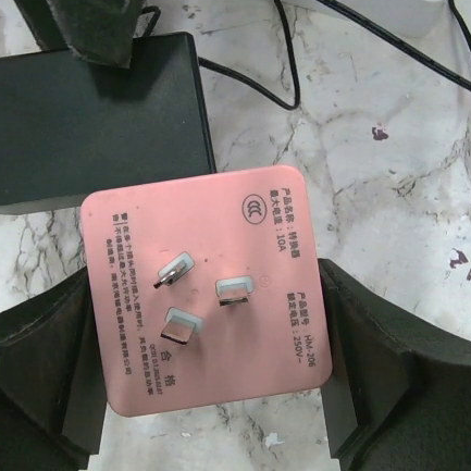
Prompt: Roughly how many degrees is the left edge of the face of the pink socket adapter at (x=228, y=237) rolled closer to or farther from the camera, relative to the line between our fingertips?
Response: 0 degrees

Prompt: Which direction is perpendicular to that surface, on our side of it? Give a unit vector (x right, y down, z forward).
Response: (-0.01, -0.02, -1.00)

